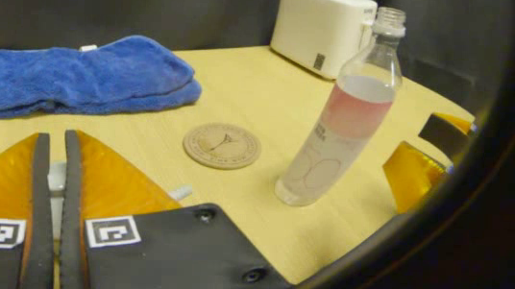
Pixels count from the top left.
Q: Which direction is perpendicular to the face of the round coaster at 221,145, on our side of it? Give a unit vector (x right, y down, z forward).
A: x=0.29, y=-0.76, z=-0.58
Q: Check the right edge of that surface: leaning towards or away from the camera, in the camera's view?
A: away from the camera
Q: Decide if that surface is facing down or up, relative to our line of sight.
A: up
